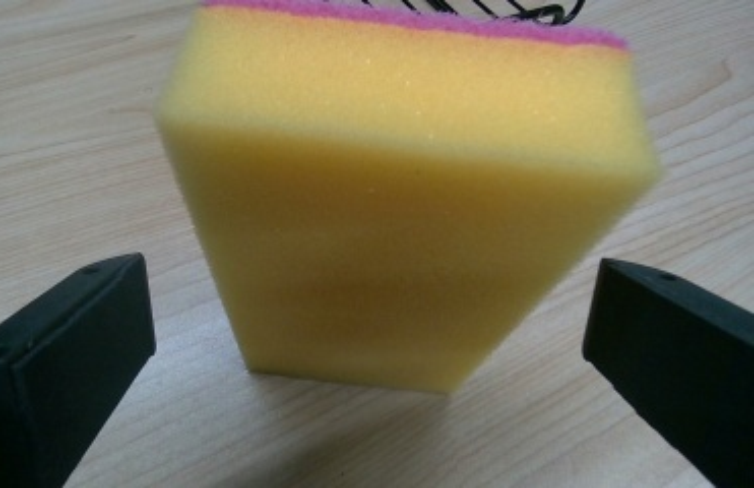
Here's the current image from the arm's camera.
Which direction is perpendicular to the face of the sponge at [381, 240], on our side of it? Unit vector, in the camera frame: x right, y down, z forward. [-0.04, 0.83, -0.56]
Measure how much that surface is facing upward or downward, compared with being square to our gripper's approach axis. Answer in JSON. {"direction": "down", "degrees": 39}
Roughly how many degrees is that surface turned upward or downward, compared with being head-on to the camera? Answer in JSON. {"direction": "down", "degrees": 55}
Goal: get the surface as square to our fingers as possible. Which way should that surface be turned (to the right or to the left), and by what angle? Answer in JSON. {"turn": "right", "degrees": 8}
